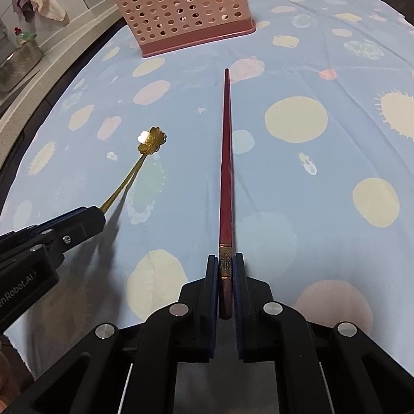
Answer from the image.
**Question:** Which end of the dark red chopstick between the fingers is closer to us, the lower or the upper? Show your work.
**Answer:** Ends: upper 227,68; lower 225,319
Axis, lower to upper (right, down, forward): [0.05, -0.85, 0.52]
Result: The lower end

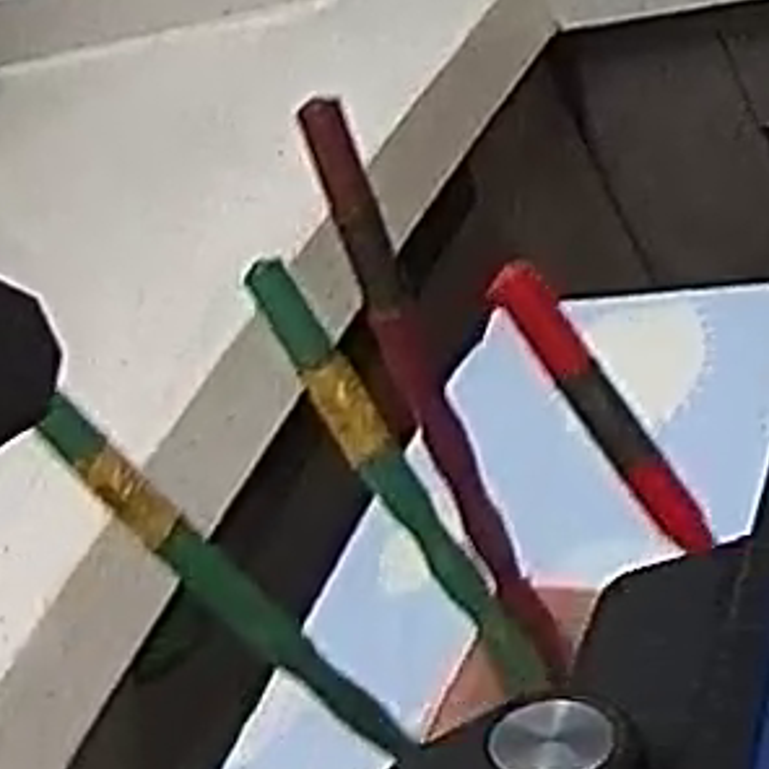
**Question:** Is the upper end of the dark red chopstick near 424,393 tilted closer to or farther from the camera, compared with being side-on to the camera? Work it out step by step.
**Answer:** Ends: upper 311,99; lower 553,680
Axis, lower to upper (right, down, forward): [-0.37, -0.91, -0.20]
Result: Closer to the camera

